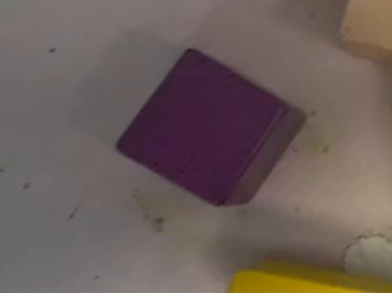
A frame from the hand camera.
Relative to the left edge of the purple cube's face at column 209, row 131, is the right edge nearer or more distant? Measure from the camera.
nearer
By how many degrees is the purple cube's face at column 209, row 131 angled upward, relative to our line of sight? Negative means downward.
1
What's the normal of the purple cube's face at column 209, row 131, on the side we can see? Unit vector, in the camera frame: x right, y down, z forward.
x=-0.31, y=0.01, z=-0.95
